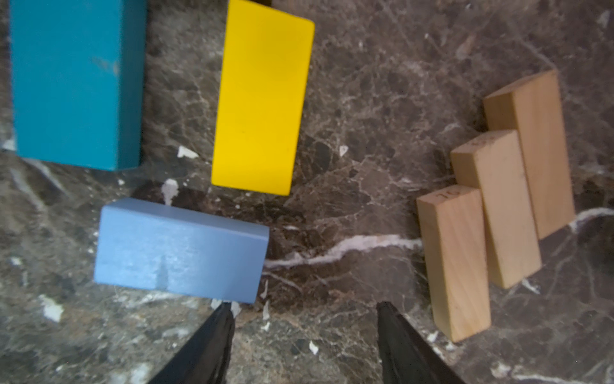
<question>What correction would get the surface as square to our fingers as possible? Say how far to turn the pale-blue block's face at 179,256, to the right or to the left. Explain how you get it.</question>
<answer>Normal (right, down, forward): (0.17, 0.15, -0.97)
Fingers: (0.00, -0.44, 0.90)
Result: Turn it 10 deg to the left.</answer>
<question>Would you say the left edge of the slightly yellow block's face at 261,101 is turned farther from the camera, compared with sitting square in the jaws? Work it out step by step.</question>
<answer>Normal (right, down, forward): (0.17, 0.20, -0.97)
Line between the fingertips: (1.00, 0.01, 0.00)
Result: No.</answer>
